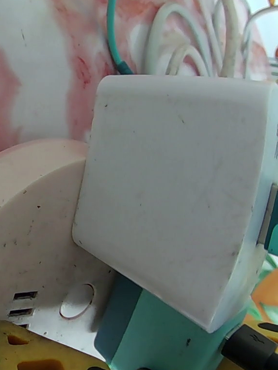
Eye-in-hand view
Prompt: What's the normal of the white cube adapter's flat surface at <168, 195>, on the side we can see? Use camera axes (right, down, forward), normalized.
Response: x=-0.55, y=0.03, z=-0.83

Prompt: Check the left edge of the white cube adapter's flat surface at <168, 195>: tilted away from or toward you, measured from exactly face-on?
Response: away

